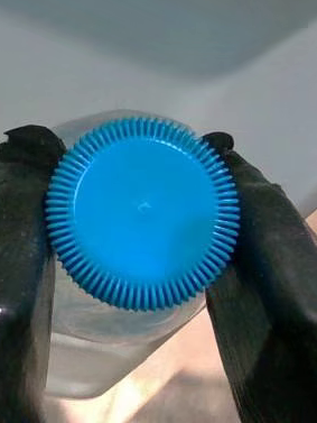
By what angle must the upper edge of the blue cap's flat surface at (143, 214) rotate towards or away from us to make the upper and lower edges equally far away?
Turn it away from us by 1°.
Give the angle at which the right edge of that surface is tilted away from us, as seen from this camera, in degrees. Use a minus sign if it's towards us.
7
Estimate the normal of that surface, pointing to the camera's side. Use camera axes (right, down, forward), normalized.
[0.15, 0.01, -0.99]
